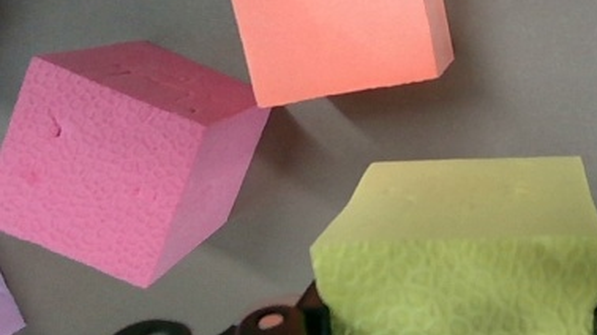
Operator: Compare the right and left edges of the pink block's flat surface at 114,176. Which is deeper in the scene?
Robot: the left edge
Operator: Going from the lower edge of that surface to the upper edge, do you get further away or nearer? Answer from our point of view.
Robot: nearer
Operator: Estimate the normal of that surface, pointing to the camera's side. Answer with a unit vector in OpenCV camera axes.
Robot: [-0.31, 0.24, -0.92]
